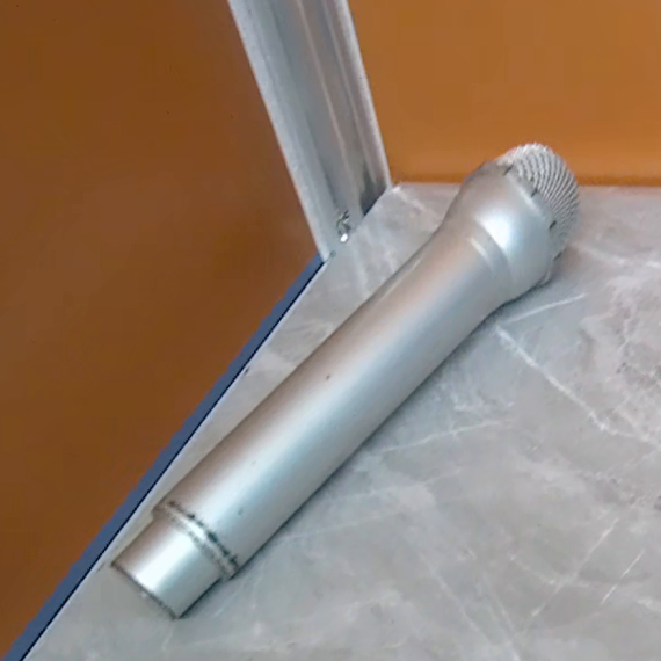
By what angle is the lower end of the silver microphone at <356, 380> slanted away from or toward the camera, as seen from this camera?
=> toward the camera by 29 degrees
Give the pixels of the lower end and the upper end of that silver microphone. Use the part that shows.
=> <145, 594> and <567, 166>
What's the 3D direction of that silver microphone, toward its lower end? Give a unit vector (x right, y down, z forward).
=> (-0.67, 0.60, -0.44)
